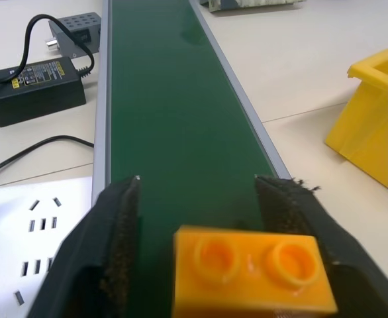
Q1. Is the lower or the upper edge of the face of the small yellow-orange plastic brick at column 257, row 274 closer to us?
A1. lower

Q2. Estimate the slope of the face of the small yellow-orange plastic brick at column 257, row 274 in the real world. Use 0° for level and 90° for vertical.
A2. 10 deg

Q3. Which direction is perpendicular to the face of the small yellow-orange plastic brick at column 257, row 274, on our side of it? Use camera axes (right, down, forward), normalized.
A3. [0.01, -0.63, -0.78]

